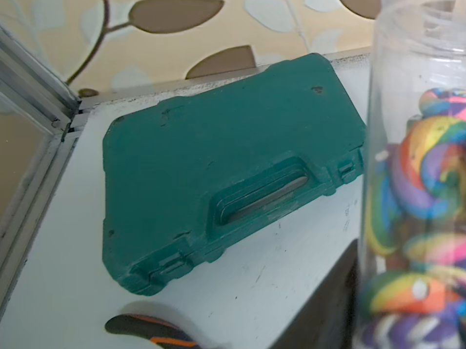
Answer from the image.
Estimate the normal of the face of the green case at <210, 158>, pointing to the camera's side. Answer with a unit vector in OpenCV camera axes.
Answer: x=-0.35, y=-0.50, z=-0.79
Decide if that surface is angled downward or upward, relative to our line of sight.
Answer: Upward
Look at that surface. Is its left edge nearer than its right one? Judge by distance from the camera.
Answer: No
